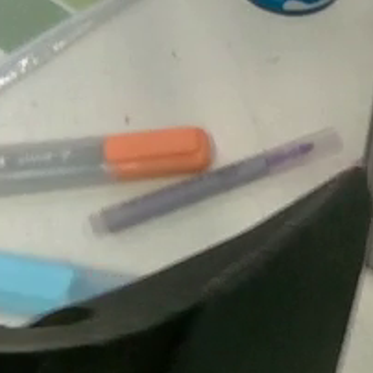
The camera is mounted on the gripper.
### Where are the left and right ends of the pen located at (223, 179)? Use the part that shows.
(93, 228) and (339, 135)

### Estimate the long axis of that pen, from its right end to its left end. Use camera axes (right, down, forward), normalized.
x=-0.92, y=0.36, z=-0.16

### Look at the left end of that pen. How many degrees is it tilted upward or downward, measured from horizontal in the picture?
down by 21 deg

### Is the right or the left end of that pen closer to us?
left

